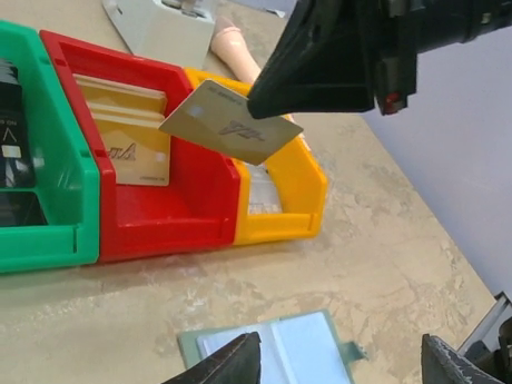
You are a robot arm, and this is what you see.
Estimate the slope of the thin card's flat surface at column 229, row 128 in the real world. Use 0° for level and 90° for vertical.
83°
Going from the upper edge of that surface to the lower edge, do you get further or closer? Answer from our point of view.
further
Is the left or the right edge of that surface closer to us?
left
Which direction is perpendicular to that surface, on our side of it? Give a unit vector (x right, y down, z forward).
(0.19, 0.84, -0.51)
